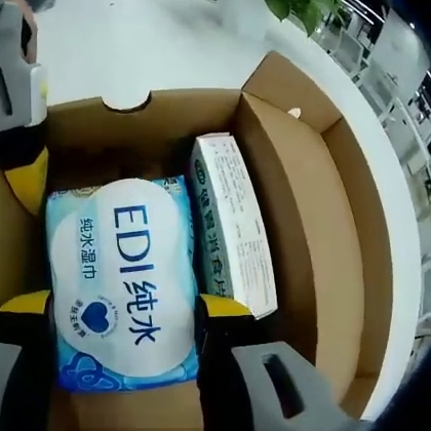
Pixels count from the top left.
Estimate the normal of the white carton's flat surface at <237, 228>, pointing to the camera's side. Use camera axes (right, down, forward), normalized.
[0.28, -0.30, -0.91]
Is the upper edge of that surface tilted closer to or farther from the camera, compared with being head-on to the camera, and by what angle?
15 degrees farther from the camera
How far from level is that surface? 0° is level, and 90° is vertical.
5 degrees
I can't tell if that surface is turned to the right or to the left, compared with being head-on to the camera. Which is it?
to the right
